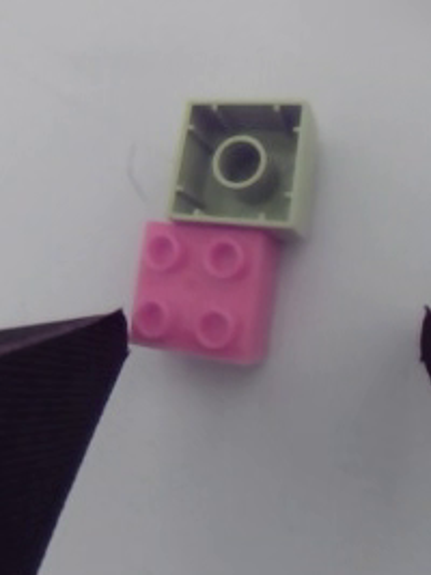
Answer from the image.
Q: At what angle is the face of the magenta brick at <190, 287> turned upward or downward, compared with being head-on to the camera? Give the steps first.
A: Normal (right, down, forward): [-0.28, -0.07, -0.96]
Result: 4 degrees upward
